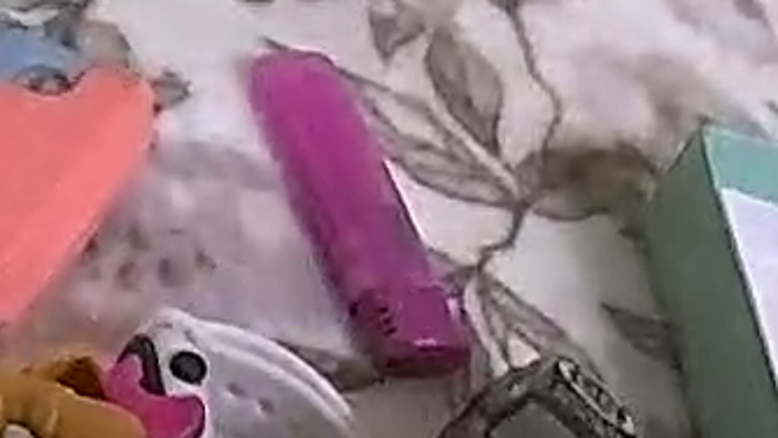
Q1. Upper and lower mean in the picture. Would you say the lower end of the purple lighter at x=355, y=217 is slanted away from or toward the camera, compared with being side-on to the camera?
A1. toward

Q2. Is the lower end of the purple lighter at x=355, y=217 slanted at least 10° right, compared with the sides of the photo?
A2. yes

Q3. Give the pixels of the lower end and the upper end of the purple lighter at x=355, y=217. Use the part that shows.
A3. x=429, y=393 and x=275, y=45

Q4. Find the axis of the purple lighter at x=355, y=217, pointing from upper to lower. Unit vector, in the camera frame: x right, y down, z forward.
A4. (0.33, 0.75, -0.57)

